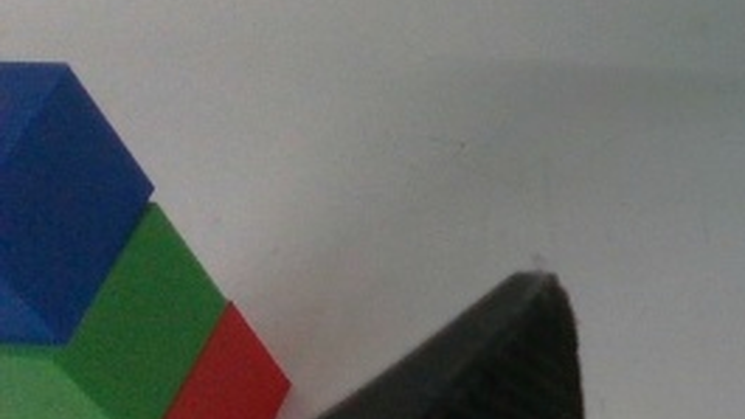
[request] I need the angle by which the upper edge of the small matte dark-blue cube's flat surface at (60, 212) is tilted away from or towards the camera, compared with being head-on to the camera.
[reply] 5° towards
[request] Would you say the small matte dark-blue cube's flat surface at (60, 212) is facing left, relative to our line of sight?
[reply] no
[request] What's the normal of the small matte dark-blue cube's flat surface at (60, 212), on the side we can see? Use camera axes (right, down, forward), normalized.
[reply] [0.88, 0.05, -0.47]
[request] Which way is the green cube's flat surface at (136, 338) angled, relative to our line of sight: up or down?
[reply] down
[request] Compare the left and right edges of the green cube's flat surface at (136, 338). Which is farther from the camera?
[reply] right
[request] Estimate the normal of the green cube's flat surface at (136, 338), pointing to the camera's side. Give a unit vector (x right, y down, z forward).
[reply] [0.88, 0.09, -0.47]
